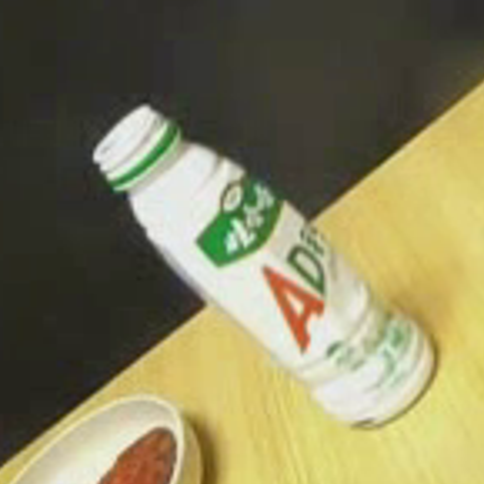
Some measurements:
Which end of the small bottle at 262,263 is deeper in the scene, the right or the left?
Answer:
right
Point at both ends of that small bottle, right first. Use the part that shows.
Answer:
414,399 and 115,125
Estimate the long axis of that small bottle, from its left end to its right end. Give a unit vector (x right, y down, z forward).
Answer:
[0.67, 0.71, 0.22]
